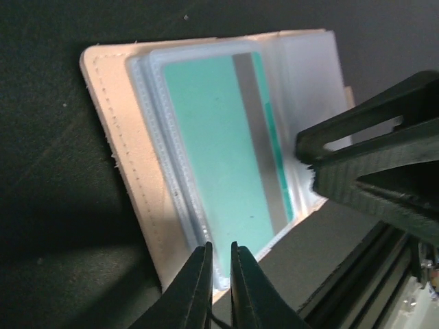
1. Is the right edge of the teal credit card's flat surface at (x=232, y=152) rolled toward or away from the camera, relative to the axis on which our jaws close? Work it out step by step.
Normal (right, down, forward): x=0.67, y=0.01, z=-0.74
Line between the fingertips: x=1.00, y=0.00, z=-0.02
Result: away from the camera
